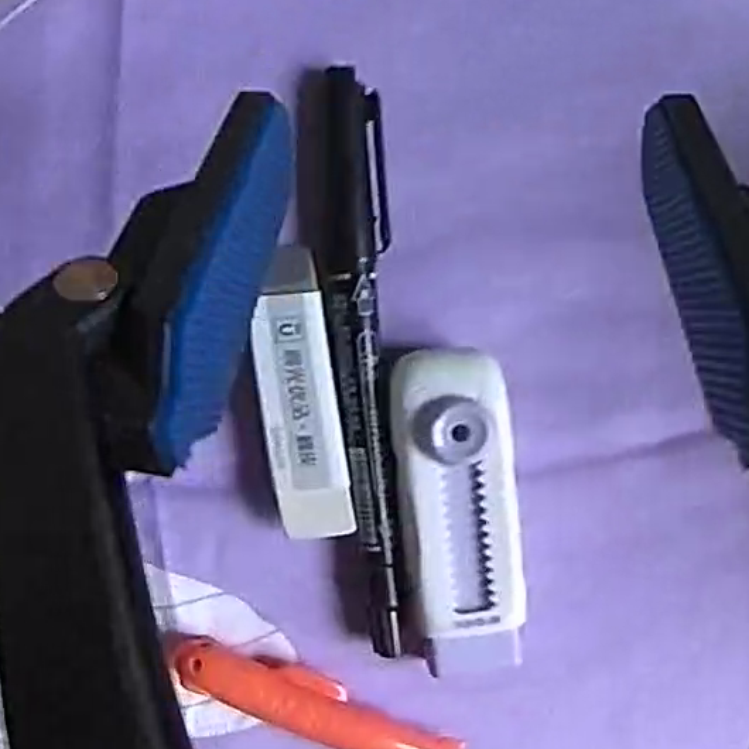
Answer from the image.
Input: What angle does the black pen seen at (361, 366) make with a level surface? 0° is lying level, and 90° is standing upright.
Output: 2 degrees.
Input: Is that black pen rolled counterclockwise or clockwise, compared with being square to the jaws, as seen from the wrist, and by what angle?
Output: CCW by 7 degrees.
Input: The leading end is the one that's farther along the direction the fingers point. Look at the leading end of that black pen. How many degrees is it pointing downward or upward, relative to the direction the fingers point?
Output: Up by 46 degrees.
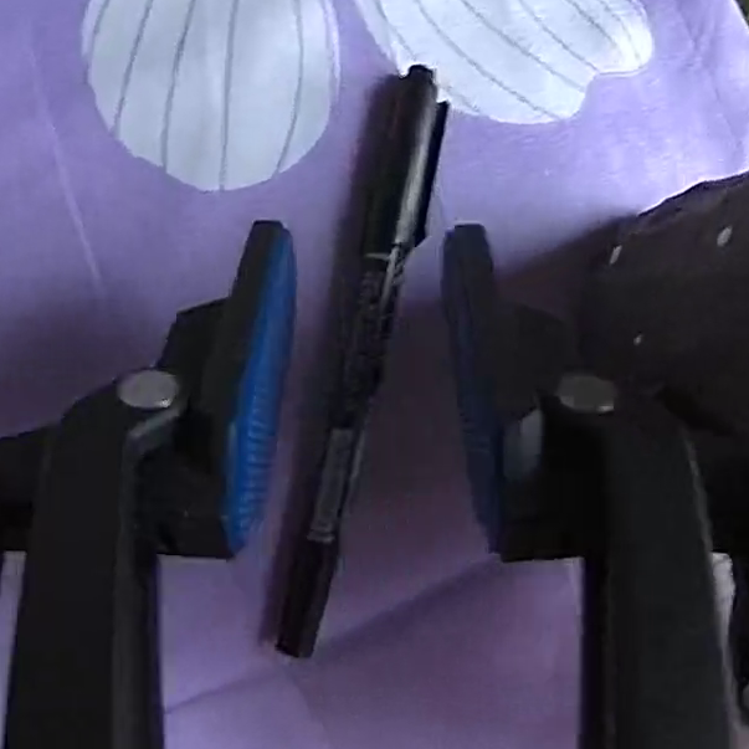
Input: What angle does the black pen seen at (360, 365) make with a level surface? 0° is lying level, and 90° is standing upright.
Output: 2 degrees.
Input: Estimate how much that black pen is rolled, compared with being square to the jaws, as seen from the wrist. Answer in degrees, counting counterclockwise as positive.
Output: -17
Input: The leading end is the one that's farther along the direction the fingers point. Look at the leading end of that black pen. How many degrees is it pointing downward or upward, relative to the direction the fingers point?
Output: Up by 48 degrees.
